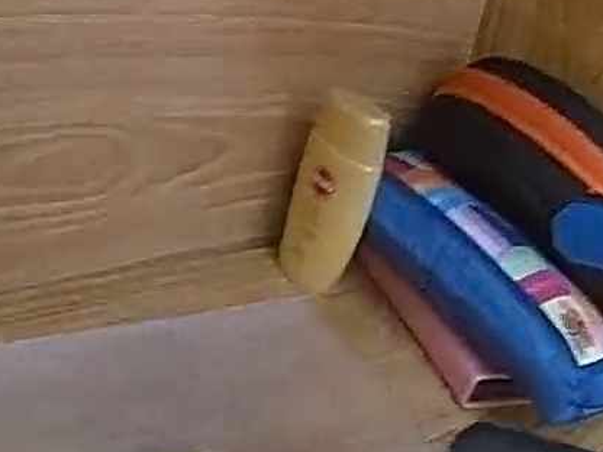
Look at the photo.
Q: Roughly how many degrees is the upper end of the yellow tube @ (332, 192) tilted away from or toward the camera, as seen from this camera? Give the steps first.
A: Ends: upper (357, 93); lower (302, 290)
Axis, lower to upper (right, down, forward): [0.27, -0.86, -0.42]
Result: toward the camera by 23 degrees
